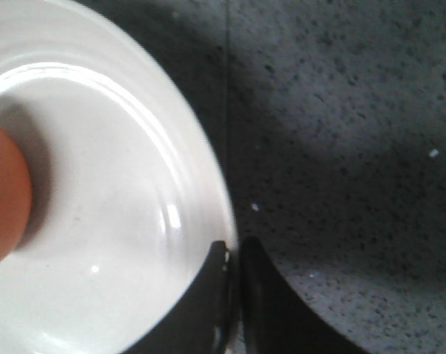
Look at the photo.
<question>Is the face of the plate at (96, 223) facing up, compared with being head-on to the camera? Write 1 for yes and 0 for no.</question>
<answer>0</answer>
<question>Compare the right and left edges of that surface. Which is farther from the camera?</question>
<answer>Left.</answer>
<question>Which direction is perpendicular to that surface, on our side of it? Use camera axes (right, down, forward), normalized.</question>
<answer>[-0.27, 0.13, -0.95]</answer>
